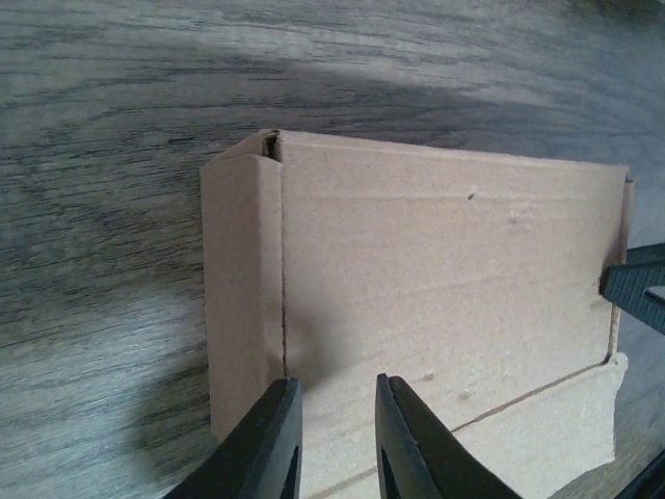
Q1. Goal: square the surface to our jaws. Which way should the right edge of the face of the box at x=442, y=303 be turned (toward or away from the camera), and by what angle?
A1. Turn it 33° toward the camera.

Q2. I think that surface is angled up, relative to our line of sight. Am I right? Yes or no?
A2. No.

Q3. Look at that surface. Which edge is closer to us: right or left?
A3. Left.

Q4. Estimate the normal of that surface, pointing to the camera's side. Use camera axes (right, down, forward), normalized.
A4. (0.53, 0.09, -0.84)

